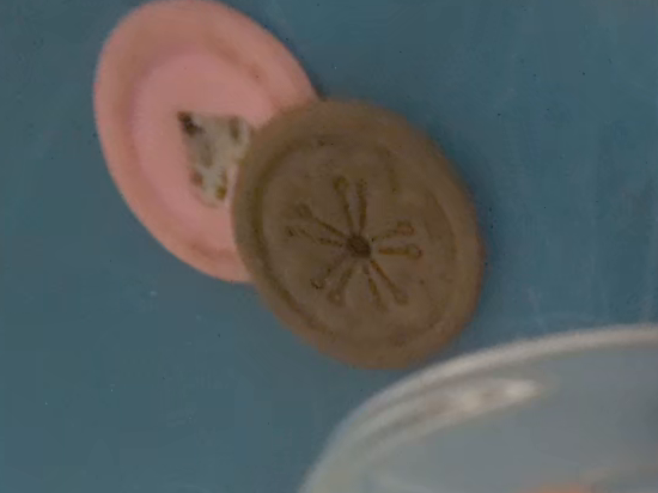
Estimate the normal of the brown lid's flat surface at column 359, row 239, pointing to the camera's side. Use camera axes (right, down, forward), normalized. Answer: (-0.44, 0.15, -0.89)
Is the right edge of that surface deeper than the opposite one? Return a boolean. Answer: False
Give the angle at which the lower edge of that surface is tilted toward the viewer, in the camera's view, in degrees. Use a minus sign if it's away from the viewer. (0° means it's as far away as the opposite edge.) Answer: -9
